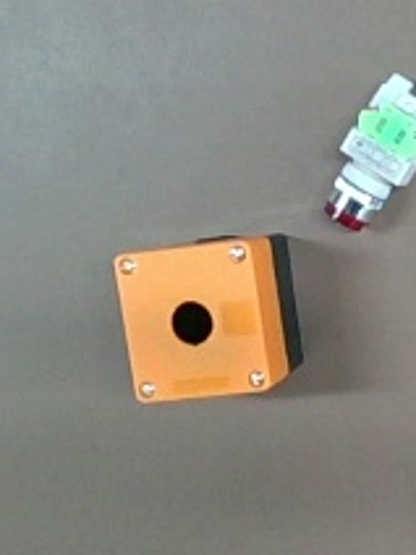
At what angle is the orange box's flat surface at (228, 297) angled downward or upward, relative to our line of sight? 9° down
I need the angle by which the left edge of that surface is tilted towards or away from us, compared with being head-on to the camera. 20° away
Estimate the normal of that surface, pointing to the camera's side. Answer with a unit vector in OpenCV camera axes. (-0.36, 0.13, -0.92)
